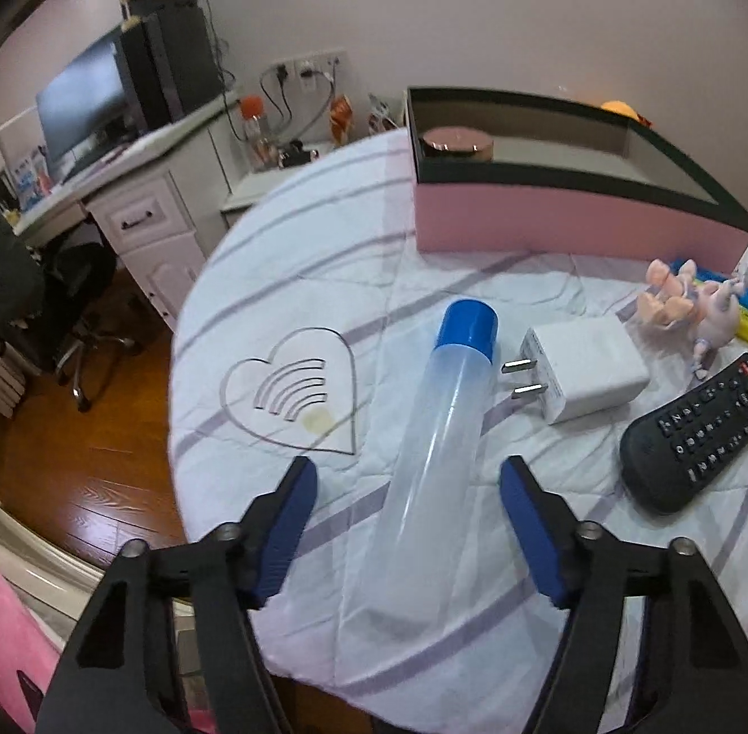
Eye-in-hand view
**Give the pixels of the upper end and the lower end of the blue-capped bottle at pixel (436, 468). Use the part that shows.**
(469, 299) and (395, 634)

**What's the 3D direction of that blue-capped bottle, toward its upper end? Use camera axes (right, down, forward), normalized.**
[0.26, -0.90, 0.36]

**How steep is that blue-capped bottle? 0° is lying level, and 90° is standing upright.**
11 degrees

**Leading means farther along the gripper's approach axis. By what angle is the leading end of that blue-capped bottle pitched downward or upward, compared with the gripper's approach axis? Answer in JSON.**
{"direction": "up", "degrees": 53}

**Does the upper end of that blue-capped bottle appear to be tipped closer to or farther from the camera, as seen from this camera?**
farther

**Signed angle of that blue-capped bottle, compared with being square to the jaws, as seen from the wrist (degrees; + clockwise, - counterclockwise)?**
16

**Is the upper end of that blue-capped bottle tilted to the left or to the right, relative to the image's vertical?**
right

